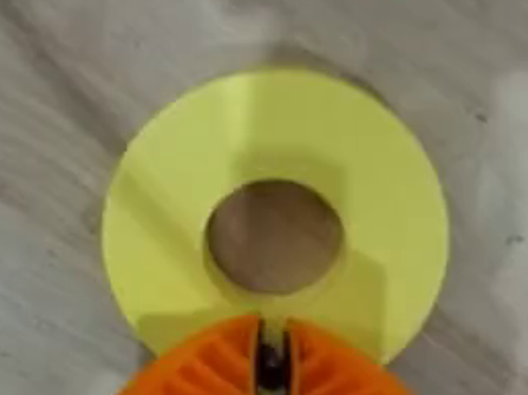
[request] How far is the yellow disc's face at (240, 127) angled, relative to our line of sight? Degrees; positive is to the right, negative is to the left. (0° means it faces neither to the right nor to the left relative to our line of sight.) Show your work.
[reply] Normal (right, down, forward): x=0.01, y=0.22, z=-0.97
Result: -1
